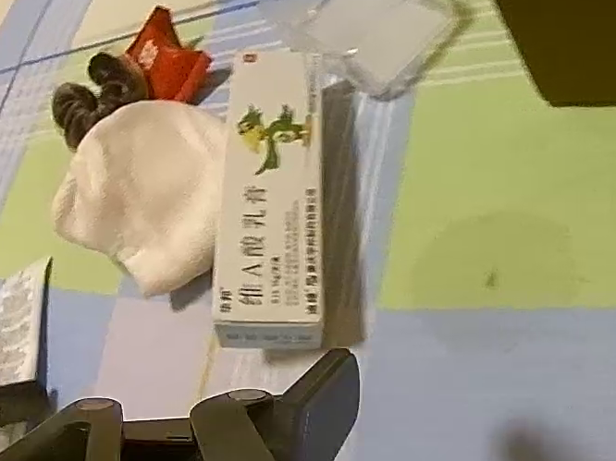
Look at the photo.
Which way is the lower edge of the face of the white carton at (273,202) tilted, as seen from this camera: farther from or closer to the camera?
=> Closer
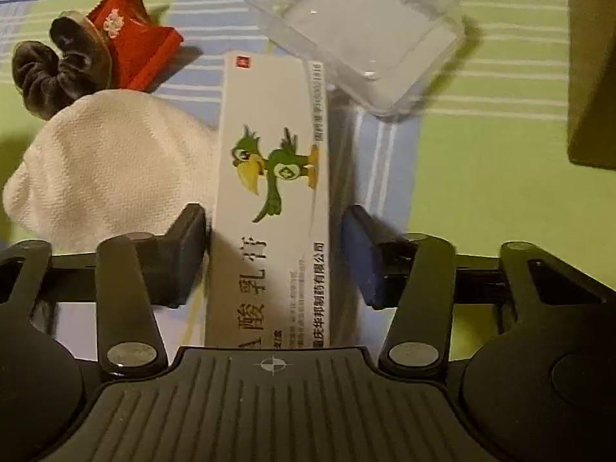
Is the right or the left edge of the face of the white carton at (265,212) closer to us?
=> Left
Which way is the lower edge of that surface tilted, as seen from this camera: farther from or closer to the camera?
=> Closer
